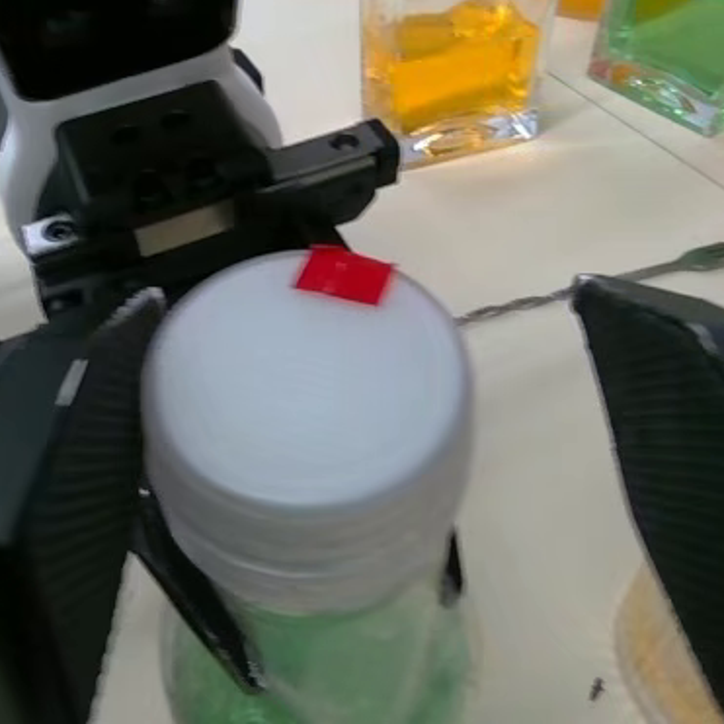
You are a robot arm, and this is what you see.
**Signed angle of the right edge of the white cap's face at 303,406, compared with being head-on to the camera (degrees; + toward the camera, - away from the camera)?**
3

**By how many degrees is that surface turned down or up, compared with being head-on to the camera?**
up by 31 degrees

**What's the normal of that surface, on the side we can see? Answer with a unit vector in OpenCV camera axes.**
[0.01, -0.56, -0.83]

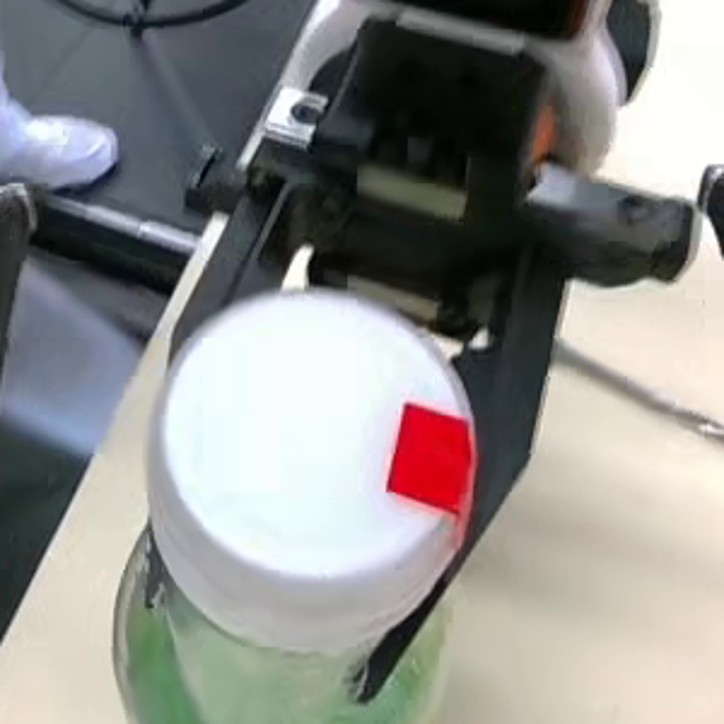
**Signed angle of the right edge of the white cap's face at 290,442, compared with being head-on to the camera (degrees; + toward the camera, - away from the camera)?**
-3

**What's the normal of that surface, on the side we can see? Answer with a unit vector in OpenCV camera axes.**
[0.12, -0.41, -0.90]

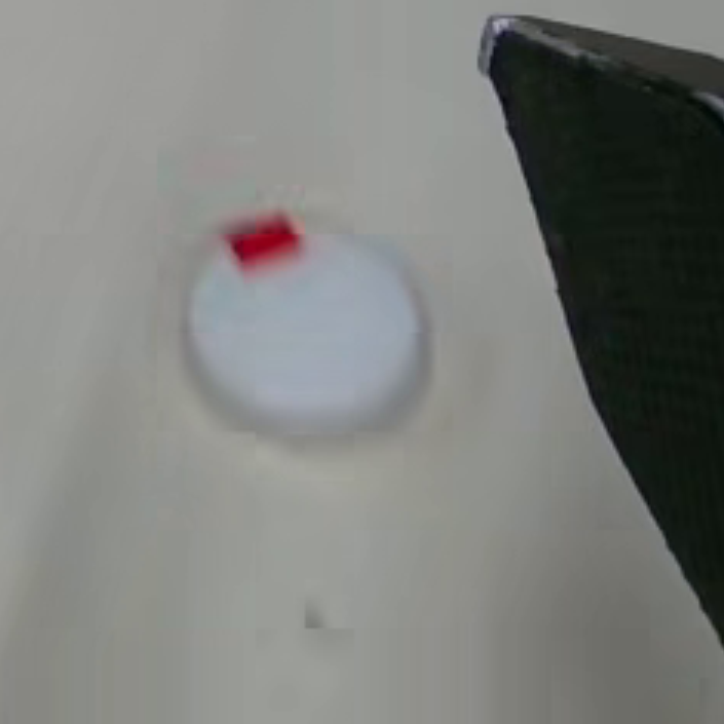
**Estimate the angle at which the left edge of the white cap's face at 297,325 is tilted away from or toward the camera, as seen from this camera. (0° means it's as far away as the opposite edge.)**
toward by 1 degree

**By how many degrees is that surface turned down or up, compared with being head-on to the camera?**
up by 30 degrees

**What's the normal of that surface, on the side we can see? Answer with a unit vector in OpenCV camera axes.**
[0.06, -0.48, -0.88]

